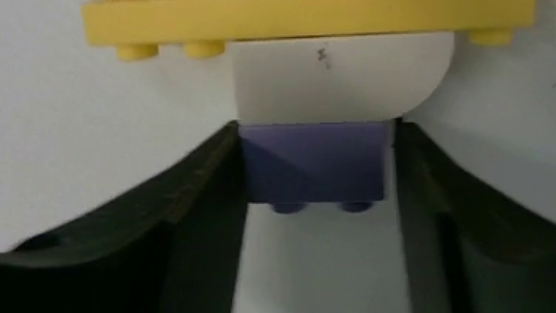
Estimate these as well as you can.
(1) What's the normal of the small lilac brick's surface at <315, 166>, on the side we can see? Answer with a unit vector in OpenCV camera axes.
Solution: (-0.14, 0.41, -0.90)
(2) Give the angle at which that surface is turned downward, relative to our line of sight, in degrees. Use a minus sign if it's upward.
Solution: 25
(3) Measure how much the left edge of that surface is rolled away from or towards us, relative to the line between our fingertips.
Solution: 2 deg away
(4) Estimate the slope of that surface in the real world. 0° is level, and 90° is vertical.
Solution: 3 deg
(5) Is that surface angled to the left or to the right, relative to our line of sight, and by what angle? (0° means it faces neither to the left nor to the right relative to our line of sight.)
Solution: 5 deg left
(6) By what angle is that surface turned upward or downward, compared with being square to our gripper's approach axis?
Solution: 34 deg up
